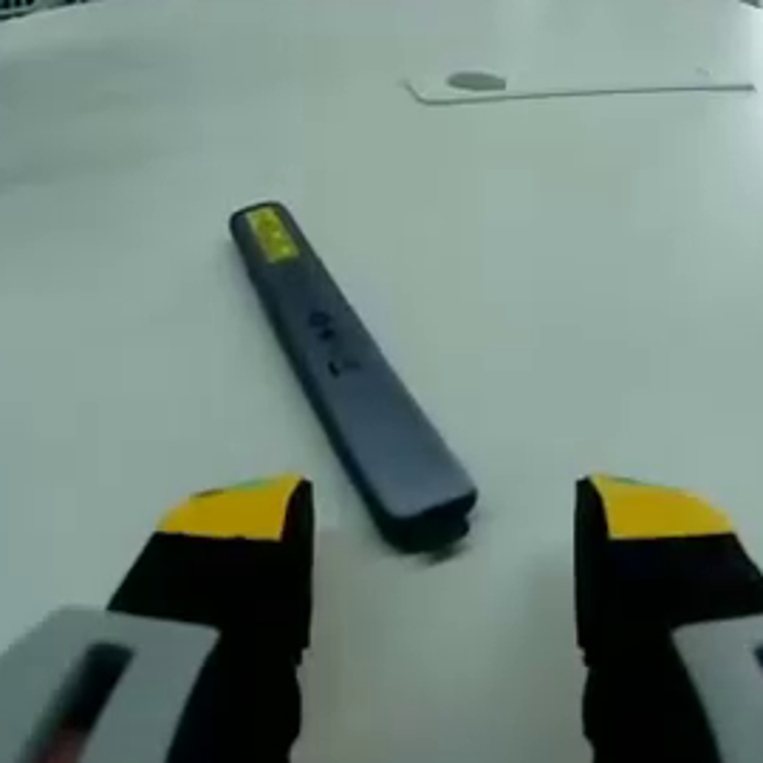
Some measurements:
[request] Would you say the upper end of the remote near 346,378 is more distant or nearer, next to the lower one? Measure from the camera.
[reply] More distant.
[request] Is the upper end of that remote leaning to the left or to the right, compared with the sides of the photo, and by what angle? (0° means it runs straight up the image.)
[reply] To the left by 31°.
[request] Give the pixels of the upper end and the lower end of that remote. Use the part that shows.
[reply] 249,205 and 452,543
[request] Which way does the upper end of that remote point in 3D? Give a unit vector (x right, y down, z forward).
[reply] x=-0.44, y=-0.67, z=0.60
